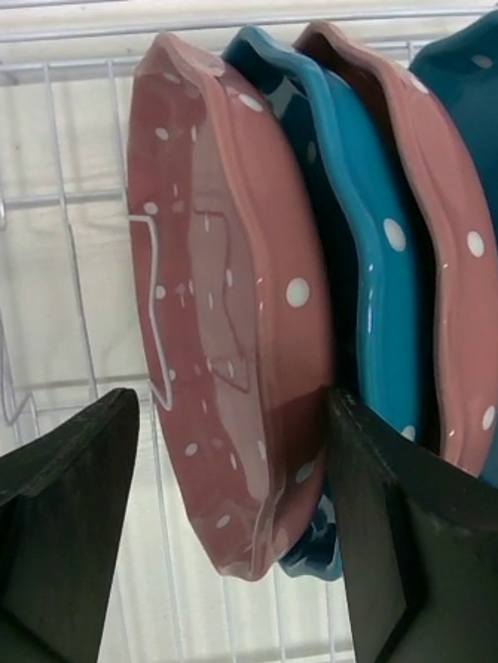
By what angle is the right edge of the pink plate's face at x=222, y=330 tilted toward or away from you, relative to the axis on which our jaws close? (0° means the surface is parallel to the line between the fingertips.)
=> 68 degrees toward me
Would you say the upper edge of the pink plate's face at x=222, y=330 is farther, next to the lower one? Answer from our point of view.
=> no
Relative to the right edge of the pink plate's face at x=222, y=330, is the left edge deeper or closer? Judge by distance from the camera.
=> deeper
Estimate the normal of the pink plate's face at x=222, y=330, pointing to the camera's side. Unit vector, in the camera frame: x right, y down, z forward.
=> [-0.93, 0.17, -0.33]
